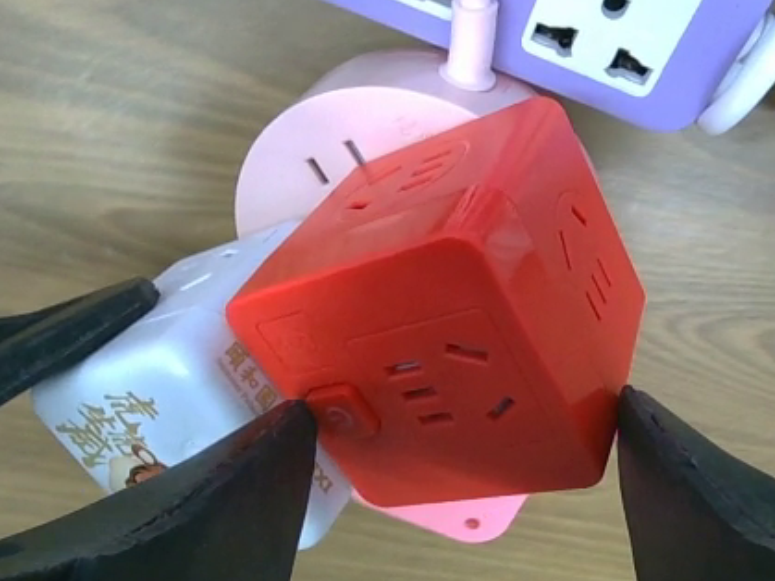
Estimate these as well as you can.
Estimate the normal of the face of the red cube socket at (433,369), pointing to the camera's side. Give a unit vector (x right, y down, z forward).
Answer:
x=-0.31, y=0.56, z=-0.77
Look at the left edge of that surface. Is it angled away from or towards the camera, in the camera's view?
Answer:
away from the camera
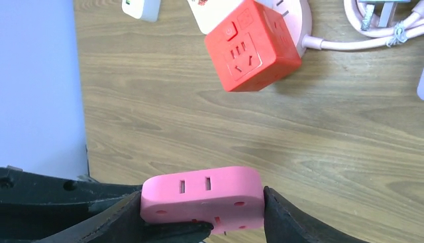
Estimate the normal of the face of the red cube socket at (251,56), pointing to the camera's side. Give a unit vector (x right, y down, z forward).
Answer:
x=-0.62, y=0.12, z=-0.77
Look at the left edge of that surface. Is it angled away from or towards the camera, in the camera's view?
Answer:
away from the camera
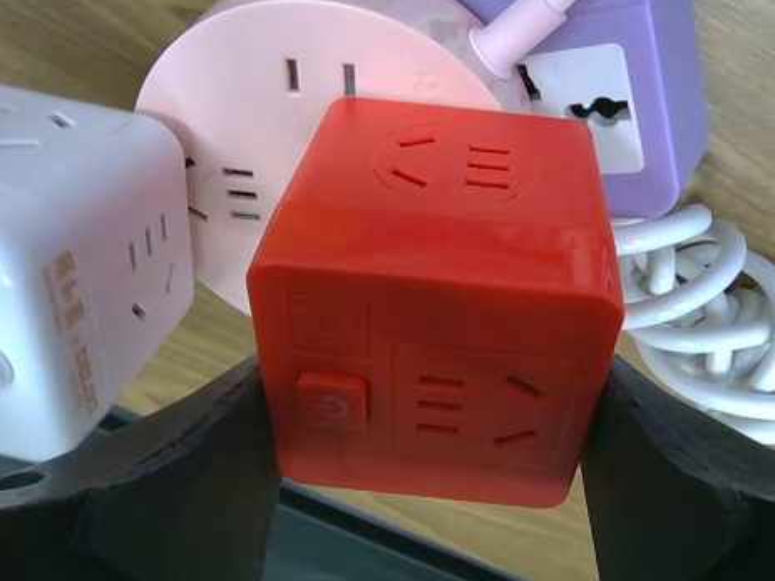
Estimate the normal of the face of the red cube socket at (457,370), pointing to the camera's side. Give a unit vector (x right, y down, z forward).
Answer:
x=-0.12, y=0.64, z=-0.76
